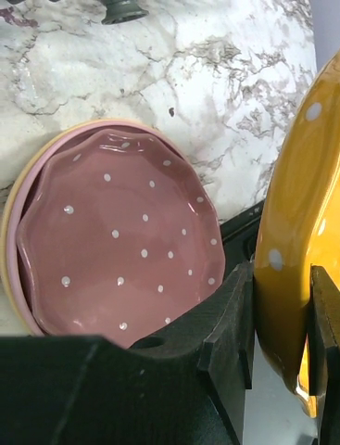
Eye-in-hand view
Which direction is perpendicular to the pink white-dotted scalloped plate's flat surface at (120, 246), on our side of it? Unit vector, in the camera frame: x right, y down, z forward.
(0.74, -0.14, -0.66)
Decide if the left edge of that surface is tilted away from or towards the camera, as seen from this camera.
Towards
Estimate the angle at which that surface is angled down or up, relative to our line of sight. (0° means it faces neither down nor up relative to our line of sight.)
8° up
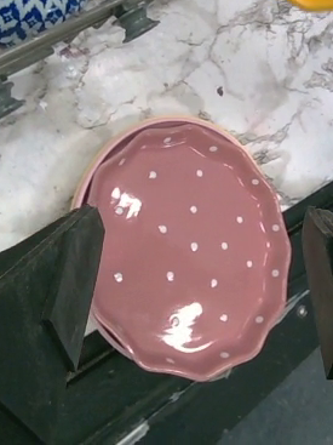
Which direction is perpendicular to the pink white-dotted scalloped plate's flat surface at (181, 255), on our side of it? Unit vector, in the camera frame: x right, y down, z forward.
(0.50, -0.16, -0.85)
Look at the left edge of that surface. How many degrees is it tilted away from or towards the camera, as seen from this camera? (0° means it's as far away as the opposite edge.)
32° towards
